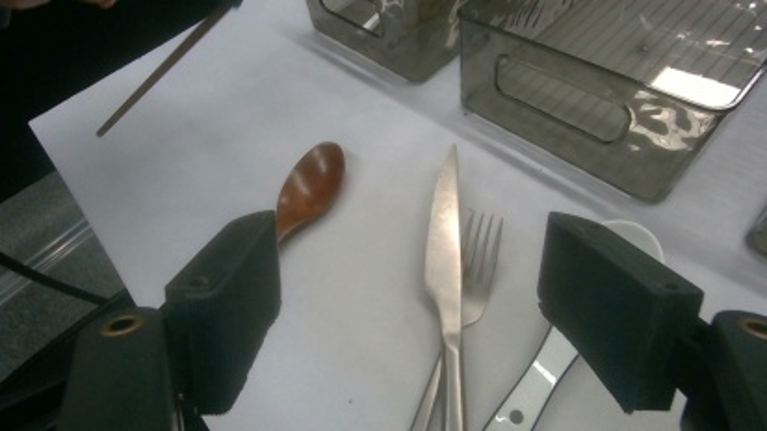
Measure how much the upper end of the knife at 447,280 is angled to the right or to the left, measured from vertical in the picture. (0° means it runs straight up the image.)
Left by 2°
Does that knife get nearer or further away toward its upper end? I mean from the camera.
Further away
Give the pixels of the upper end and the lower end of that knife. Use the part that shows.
441,146 and 452,430
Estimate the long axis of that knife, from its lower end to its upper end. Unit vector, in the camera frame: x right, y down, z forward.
x=0.03, y=-0.90, z=0.44
